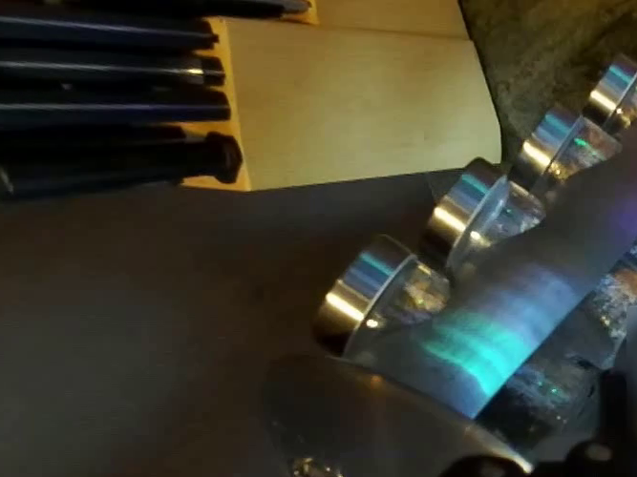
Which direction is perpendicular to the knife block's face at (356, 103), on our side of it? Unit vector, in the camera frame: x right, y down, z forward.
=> (0.60, 0.11, -0.79)
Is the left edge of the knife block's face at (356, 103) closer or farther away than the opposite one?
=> closer
